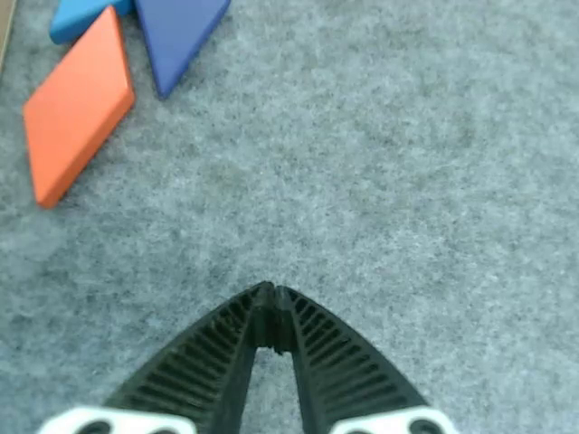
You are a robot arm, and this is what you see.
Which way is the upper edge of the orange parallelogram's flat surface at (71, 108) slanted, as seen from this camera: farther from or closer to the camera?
farther

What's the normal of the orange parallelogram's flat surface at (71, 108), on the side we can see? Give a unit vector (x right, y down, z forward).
(0.05, -0.20, -0.98)

